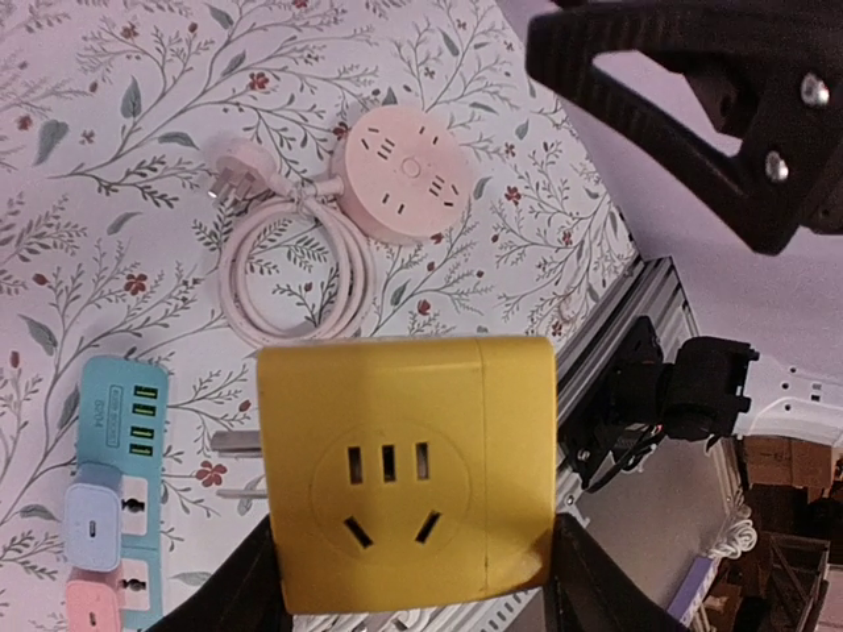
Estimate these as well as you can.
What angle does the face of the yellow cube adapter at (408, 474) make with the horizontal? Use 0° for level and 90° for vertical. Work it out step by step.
Normal (right, down, forward): (0.13, -0.04, -0.99)
Up: (0.52, -0.08, -0.85)
Result: 24 degrees
